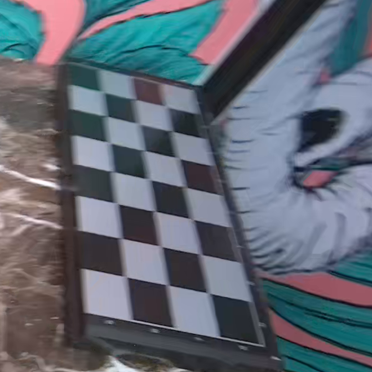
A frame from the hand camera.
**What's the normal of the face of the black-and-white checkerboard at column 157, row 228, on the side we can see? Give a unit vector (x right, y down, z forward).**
(0.59, -0.61, -0.53)

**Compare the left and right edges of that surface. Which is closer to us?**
left

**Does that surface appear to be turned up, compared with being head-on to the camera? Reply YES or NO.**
YES

